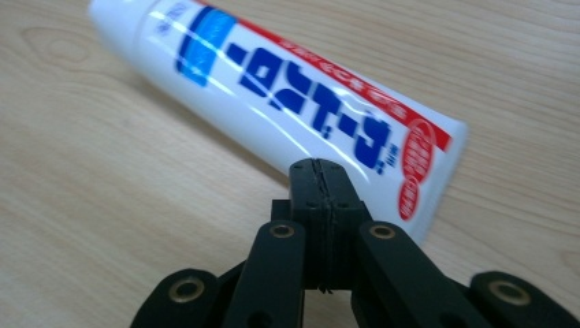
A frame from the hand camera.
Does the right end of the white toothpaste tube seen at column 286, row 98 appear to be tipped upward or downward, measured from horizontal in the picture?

down

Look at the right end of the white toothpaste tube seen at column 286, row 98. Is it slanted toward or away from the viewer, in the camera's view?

toward

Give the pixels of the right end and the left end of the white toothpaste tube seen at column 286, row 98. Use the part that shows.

column 457, row 183 and column 91, row 3

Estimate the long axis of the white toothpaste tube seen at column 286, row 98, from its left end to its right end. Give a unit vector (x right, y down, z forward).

[0.89, 0.46, -0.08]

